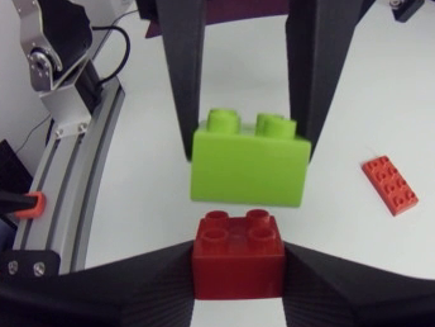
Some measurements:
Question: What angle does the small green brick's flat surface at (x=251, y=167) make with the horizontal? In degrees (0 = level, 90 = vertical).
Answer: 53 degrees

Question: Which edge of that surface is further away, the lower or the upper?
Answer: Lower

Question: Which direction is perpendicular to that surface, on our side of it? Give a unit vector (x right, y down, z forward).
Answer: x=-0.04, y=0.23, z=-0.97

